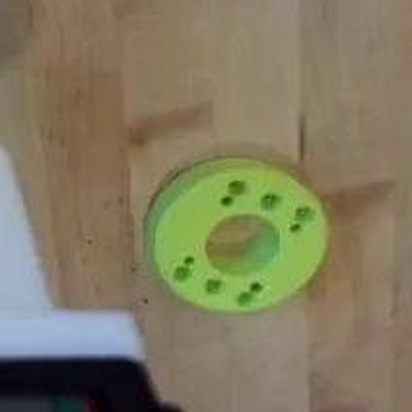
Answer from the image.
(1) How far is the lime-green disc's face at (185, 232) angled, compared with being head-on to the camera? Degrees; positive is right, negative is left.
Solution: 23
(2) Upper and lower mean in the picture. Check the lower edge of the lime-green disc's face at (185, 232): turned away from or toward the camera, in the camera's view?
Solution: Away from the camera
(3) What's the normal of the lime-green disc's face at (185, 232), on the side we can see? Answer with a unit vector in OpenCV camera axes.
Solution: [0.37, 0.43, -0.82]
